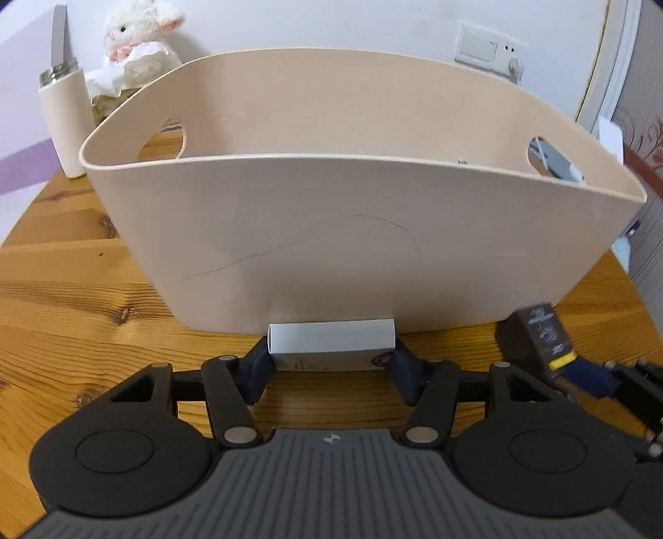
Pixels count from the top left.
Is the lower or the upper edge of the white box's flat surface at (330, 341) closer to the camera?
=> the lower edge
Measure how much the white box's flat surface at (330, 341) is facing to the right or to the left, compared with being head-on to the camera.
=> to the left by 1°
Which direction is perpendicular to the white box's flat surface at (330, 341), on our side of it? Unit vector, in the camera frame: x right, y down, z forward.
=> (-0.01, -0.62, -0.78)
